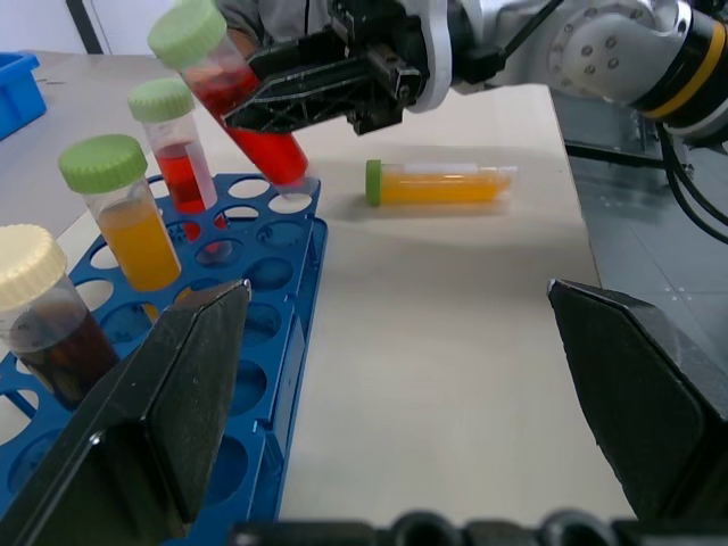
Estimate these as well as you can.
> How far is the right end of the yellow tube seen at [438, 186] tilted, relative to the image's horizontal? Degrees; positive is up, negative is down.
0
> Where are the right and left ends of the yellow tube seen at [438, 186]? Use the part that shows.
[514, 187] and [365, 185]
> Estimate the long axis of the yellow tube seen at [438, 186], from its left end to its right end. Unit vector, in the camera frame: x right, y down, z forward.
x=1.00, y=0.00, z=0.01
